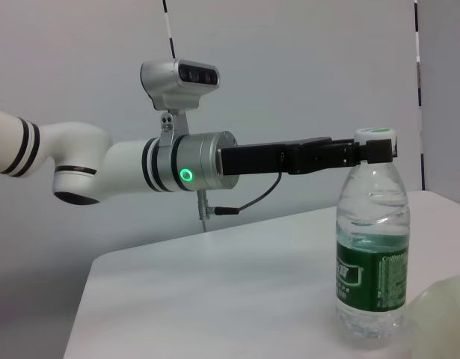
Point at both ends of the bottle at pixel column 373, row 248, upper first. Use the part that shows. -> column 377, row 161 and column 369, row 340
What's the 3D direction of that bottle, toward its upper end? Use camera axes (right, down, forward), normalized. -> (-0.01, -0.99, -0.16)
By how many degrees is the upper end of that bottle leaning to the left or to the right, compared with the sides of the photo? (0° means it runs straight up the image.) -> 3° right
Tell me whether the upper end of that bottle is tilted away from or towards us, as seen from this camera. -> Towards
